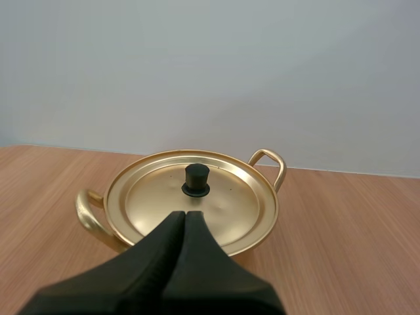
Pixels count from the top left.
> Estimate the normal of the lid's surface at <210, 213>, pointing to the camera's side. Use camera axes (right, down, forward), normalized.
x=0.13, y=-0.91, z=-0.39
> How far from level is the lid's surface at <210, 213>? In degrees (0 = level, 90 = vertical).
7°
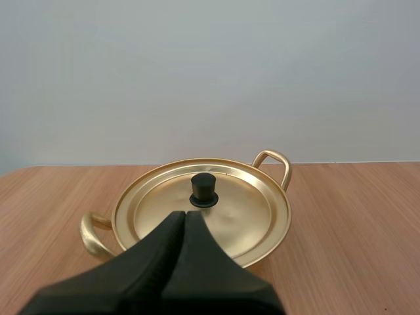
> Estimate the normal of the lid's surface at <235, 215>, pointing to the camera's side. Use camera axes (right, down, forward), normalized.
x=0.00, y=-0.91, z=-0.41
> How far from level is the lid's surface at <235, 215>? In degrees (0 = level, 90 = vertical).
5°
